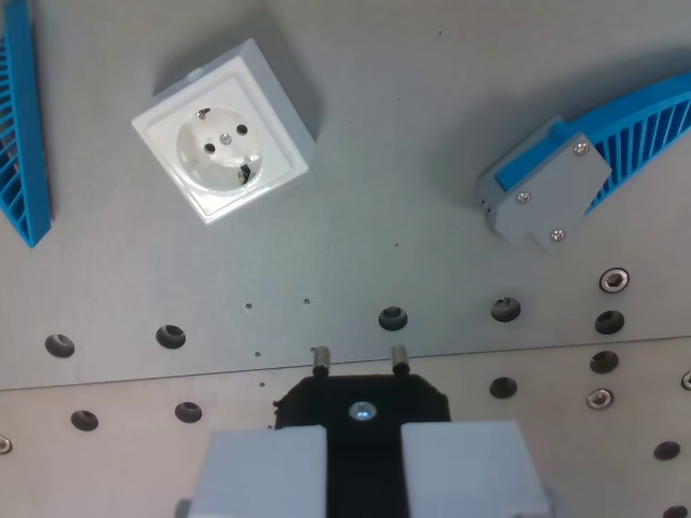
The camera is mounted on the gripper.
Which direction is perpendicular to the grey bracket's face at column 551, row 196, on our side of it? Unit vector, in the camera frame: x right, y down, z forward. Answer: [0.07, 0.44, -0.90]
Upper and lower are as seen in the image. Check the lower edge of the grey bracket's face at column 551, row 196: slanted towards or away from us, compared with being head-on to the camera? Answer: Away
